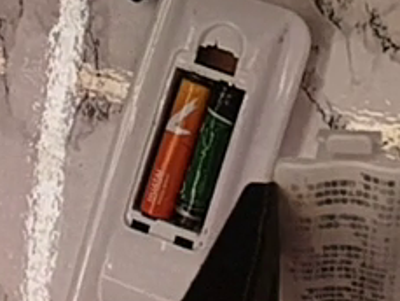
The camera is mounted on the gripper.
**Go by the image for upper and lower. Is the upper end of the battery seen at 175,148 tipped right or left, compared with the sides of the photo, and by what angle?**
18 deg right

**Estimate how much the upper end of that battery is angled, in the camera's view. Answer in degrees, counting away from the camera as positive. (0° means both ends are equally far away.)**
-7

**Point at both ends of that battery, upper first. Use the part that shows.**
199,78 and 153,219

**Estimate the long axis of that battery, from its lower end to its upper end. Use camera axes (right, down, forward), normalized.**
(0.31, -0.94, -0.11)

